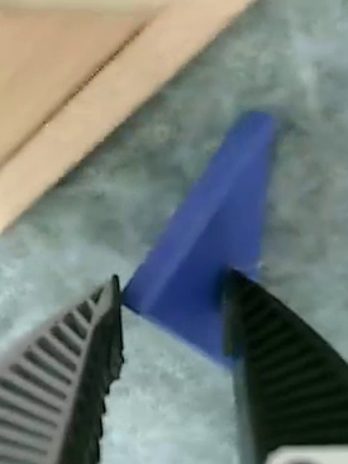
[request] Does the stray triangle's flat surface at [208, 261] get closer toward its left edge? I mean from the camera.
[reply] yes
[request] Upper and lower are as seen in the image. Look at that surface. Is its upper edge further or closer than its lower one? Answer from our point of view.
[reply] closer
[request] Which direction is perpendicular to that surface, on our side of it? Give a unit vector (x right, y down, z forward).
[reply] [0.57, 0.37, -0.73]
